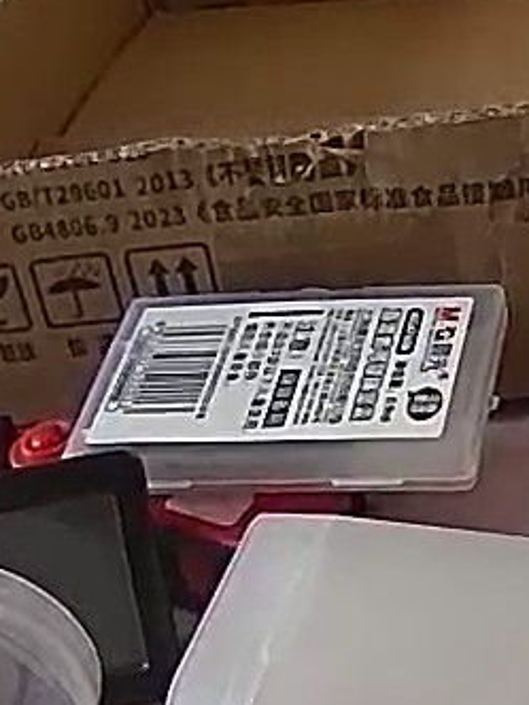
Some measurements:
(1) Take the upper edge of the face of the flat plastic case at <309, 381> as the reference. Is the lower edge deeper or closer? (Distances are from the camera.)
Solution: Closer.
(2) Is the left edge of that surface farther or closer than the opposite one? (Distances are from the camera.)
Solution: Farther.
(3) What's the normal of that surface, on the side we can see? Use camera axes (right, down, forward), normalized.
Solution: [-0.22, -0.76, -0.62]
